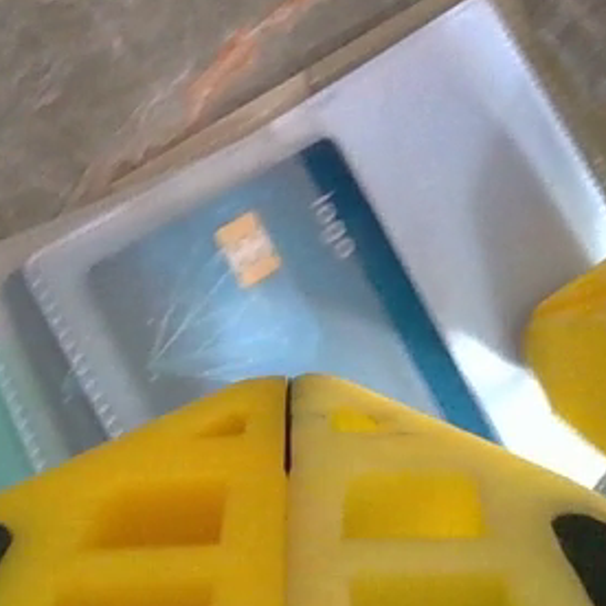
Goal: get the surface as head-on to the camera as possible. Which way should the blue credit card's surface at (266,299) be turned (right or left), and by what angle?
Turn it 25 degrees left.
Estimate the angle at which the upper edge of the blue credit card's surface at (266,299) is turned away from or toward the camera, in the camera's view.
6 degrees away.
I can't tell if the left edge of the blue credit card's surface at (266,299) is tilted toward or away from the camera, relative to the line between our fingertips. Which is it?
Toward.
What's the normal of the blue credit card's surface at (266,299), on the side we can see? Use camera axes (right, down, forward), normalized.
x=0.46, y=-0.09, z=-0.88
